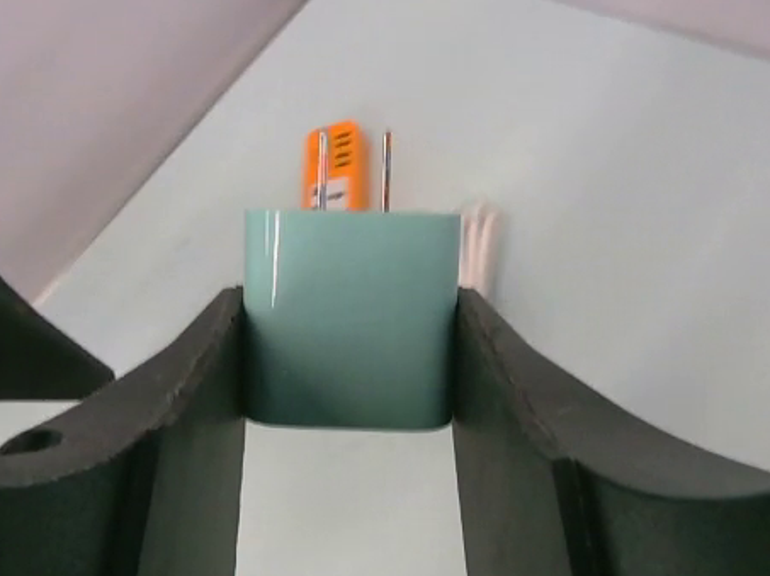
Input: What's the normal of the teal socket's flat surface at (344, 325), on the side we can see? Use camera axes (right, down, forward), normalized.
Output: x=0.06, y=-0.06, z=-1.00
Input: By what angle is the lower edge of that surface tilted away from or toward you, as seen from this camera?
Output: 0°.
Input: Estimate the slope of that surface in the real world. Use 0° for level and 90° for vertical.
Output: 38°.
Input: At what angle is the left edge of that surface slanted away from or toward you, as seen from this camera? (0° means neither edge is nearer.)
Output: 0°.
